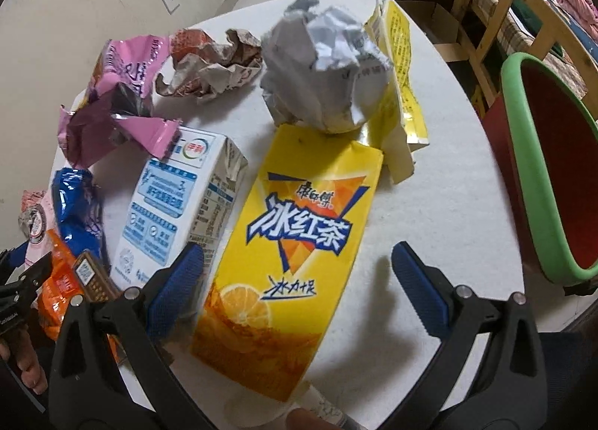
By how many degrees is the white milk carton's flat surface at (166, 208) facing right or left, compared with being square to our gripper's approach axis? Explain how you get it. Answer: Normal (right, down, forward): x=-0.12, y=-0.18, z=-0.98
Fingers: x=-0.01, y=-0.40, z=0.92
Result: 9 deg left
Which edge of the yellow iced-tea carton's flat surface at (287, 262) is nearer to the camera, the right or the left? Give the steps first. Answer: Normal (right, down, forward): x=-0.13, y=-0.19, z=-0.97
Result: the right edge
